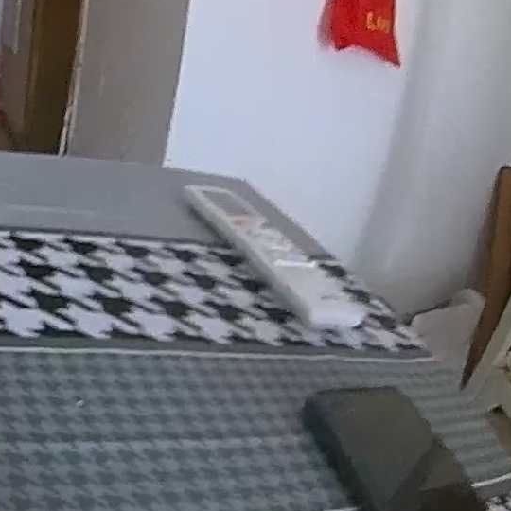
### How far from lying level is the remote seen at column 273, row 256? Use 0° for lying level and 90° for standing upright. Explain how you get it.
Ends: right column 353, row 334; left column 186, row 184
Axis, left to right (right, down, forward): [0.54, 0.47, -0.70]
Up: [0.33, -0.87, -0.36]
Result: 1°

